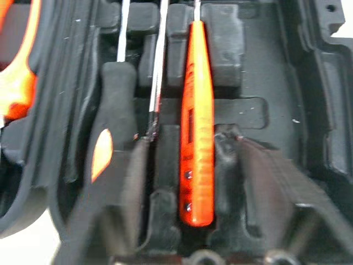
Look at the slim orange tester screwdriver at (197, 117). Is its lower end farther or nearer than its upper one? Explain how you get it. Ends: lower (195, 227); upper (198, 0)
Axis, upper to lower (right, down, forward): [-0.04, 0.97, -0.25]
Result: nearer
